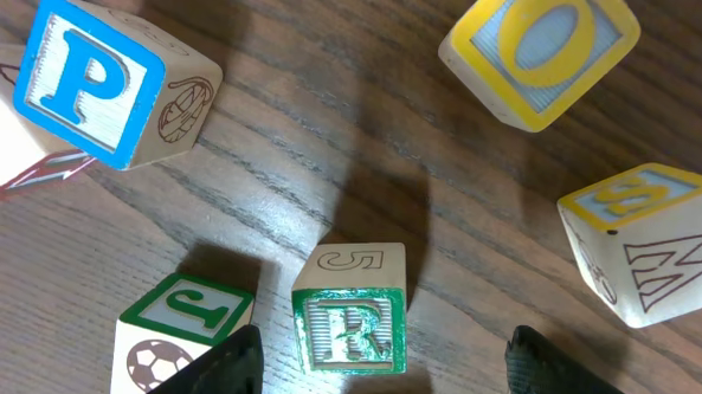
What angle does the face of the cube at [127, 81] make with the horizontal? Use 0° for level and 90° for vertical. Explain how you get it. Normal (right, down, forward): [-0.11, 0.27, -0.96]
Up: [-0.13, 0.26, -0.96]
Result: 1°
